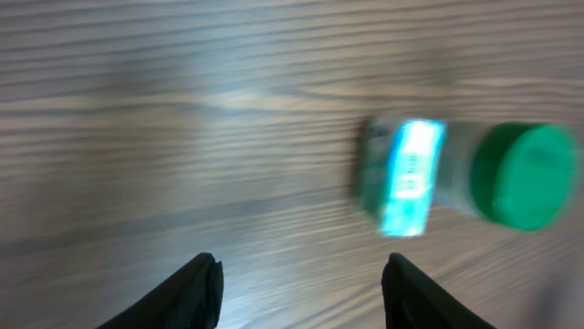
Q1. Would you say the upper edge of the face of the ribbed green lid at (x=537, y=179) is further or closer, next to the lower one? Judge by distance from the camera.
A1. Closer

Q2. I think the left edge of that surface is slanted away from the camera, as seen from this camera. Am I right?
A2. No

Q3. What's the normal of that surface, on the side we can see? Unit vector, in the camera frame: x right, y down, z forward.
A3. [0.33, 0.16, -0.93]

